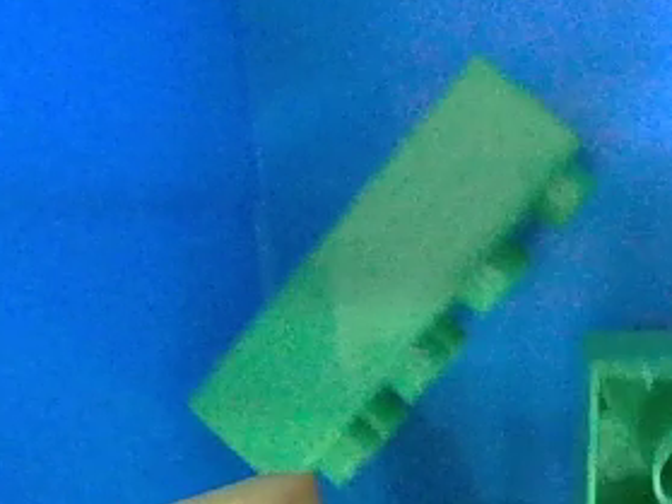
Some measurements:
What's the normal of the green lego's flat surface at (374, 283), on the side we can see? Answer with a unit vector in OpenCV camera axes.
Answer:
[-0.30, 0.06, -0.95]
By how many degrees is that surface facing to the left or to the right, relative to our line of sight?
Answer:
15 degrees left
